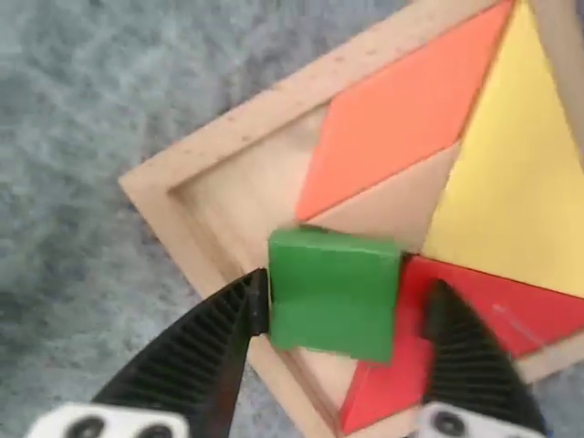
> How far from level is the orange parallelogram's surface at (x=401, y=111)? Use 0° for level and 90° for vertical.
0°
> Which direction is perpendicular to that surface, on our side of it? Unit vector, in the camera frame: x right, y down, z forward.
(-0.03, 0.34, -0.94)
